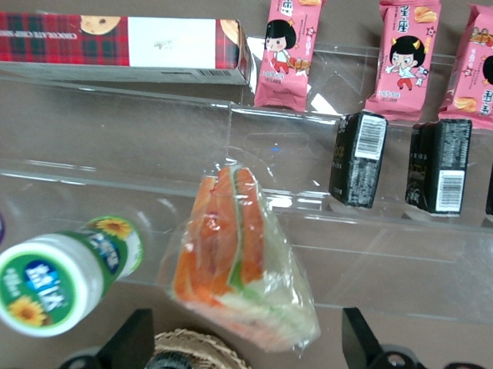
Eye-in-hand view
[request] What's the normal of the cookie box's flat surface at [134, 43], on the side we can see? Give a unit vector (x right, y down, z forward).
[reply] [-0.11, 0.11, -0.99]
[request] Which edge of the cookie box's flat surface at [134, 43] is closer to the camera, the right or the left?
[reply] Right.
